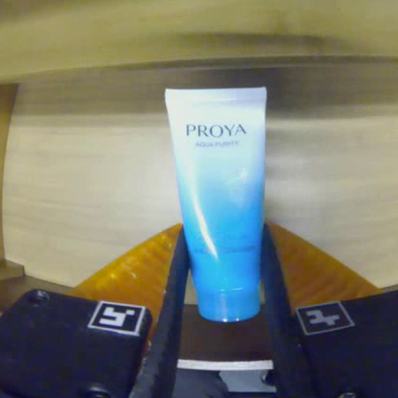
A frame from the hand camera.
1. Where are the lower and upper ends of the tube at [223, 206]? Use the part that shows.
[232, 321] and [215, 87]
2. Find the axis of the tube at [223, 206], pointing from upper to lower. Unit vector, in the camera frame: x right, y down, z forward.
(0.07, 0.93, 0.36)
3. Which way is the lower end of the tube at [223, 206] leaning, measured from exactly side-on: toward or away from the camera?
away from the camera
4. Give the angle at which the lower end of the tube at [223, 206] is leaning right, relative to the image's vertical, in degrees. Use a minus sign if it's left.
4
